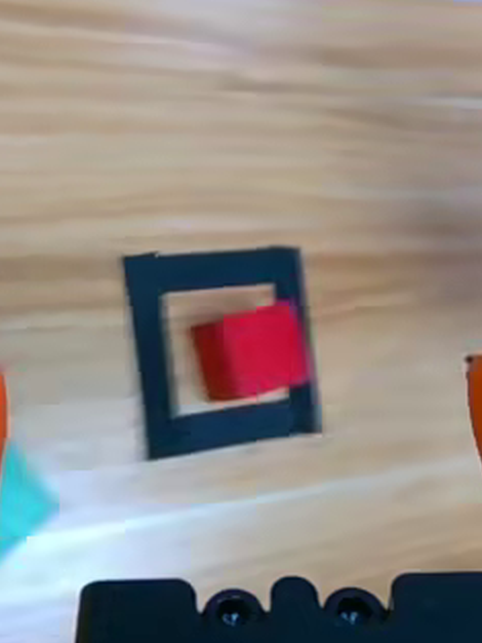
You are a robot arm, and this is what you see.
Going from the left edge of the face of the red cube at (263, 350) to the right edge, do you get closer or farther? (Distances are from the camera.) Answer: farther
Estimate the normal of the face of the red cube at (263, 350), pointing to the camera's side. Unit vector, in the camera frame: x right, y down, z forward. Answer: (0.45, -0.10, -0.89)
